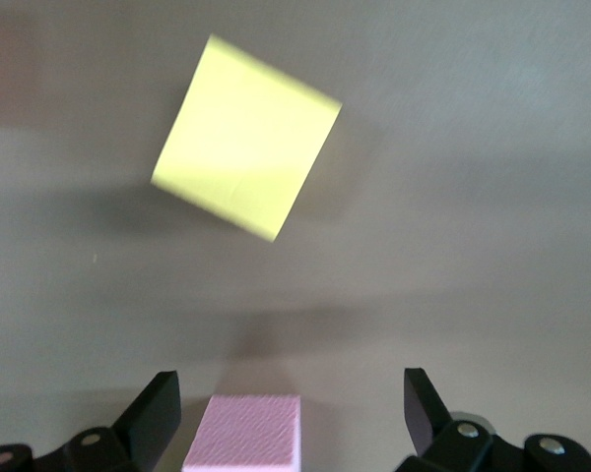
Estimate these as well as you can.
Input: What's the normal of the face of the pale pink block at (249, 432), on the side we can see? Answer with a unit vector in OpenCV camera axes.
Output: x=0.00, y=-1.00, z=-0.09
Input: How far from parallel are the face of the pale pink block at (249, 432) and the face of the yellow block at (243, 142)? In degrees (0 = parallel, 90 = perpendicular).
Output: 80°
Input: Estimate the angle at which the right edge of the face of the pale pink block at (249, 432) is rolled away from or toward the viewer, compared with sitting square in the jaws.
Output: 1° away from the viewer
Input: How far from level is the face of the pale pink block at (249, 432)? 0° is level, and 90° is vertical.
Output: 82°
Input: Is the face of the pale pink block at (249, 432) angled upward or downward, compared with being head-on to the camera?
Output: upward
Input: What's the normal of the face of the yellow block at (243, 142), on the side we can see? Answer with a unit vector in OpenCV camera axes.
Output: x=-0.03, y=0.27, z=-0.96
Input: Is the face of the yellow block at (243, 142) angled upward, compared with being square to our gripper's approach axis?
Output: nope
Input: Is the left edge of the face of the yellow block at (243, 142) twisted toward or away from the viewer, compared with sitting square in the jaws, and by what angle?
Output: 1° toward the viewer
